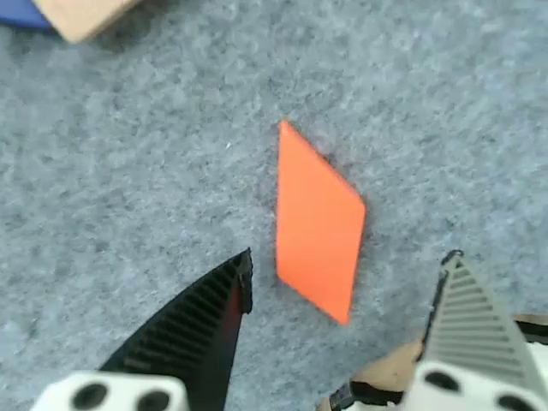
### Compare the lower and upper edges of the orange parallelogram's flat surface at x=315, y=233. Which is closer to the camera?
Upper.

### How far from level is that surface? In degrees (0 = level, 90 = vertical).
2 degrees.

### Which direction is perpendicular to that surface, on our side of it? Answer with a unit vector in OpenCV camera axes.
[0.02, 0.46, -0.89]

